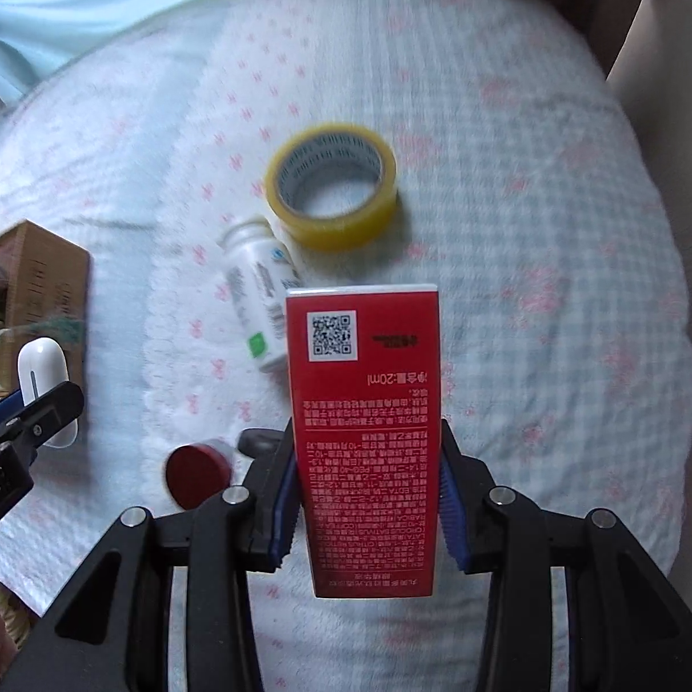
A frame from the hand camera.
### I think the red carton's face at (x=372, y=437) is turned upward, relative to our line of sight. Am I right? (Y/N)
N

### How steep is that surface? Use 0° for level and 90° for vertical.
14°

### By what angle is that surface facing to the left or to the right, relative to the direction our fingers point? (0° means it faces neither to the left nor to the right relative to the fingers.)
2° left

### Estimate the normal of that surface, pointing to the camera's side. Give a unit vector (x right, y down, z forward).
x=-0.09, y=0.14, z=-0.99

